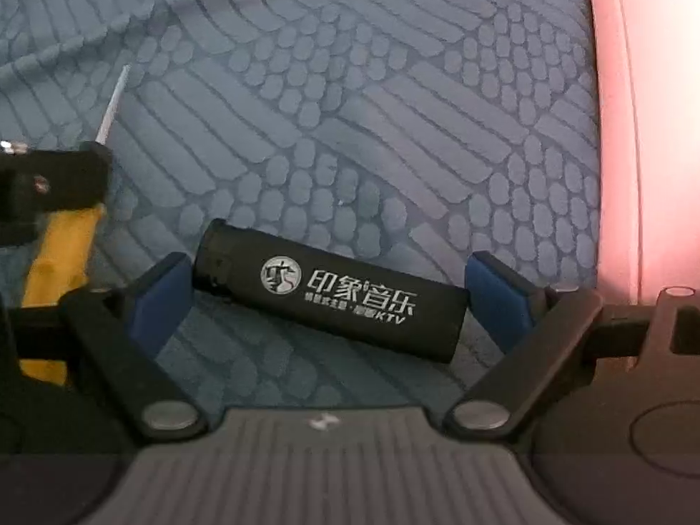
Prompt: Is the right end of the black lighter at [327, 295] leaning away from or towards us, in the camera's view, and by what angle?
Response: Towards by 4°.

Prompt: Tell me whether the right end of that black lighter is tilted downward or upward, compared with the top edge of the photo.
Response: Down.

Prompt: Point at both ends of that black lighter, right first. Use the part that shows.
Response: [460, 333] and [197, 249]

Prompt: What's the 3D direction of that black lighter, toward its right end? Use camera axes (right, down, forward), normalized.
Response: [0.95, 0.30, -0.05]

